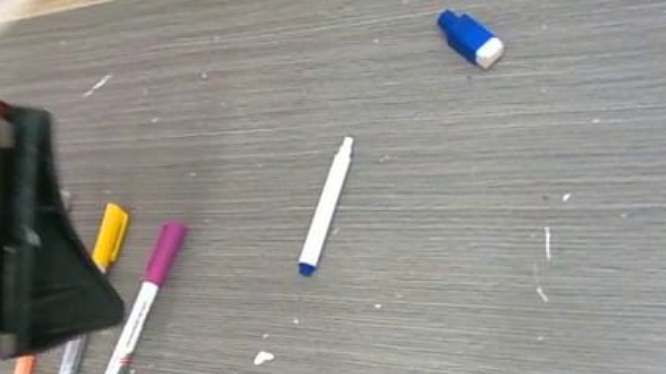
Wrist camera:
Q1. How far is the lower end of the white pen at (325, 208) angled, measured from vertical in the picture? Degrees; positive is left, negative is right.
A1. 19

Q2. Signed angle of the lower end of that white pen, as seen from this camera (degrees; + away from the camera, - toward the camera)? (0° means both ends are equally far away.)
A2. -25

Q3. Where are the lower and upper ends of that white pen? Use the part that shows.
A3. (303, 275) and (350, 136)

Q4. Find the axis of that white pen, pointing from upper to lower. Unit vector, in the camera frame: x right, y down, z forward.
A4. x=-0.27, y=0.86, z=-0.44

